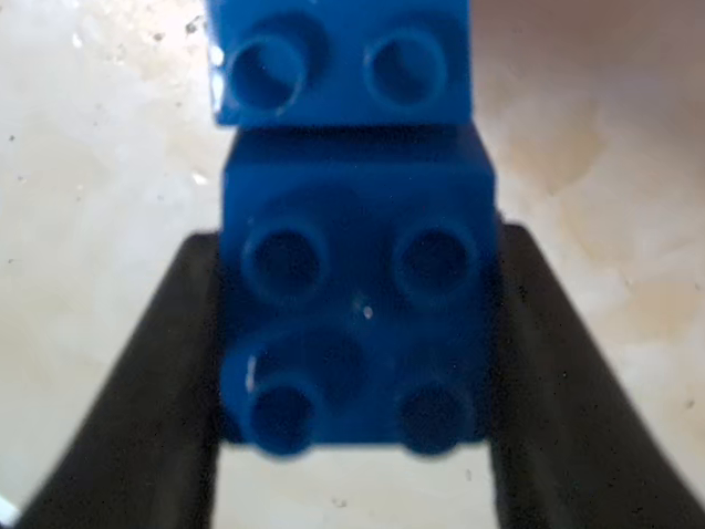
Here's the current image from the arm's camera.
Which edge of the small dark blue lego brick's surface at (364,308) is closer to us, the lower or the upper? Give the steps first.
Normal (right, down, forward): x=0.02, y=0.43, z=-0.90
Result: the upper edge

